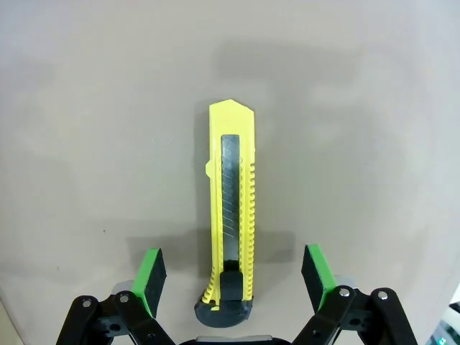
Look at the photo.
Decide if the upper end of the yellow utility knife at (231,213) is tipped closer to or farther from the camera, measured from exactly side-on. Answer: Closer.
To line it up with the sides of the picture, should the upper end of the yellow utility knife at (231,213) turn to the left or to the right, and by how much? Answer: 0 degrees.
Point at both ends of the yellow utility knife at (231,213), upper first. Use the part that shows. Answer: (232,100) and (231,327)
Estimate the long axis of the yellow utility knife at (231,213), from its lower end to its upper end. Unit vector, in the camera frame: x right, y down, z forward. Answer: [0.00, -0.98, -0.20]
